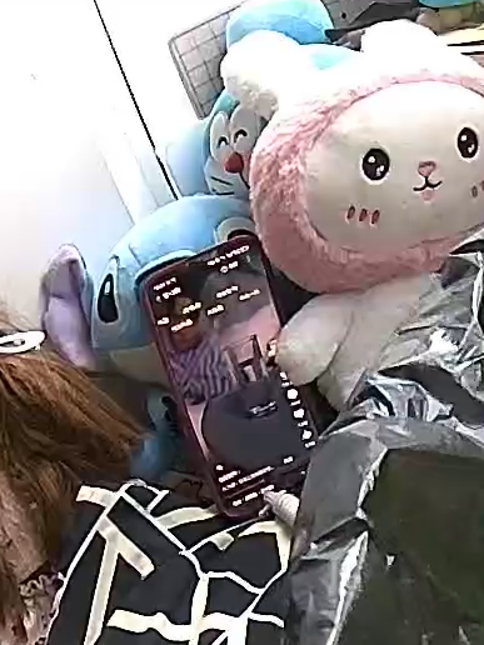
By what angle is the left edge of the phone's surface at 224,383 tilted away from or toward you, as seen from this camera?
Away by 18°.
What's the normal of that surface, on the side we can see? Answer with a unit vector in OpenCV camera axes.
x=-0.30, y=0.02, z=-0.95
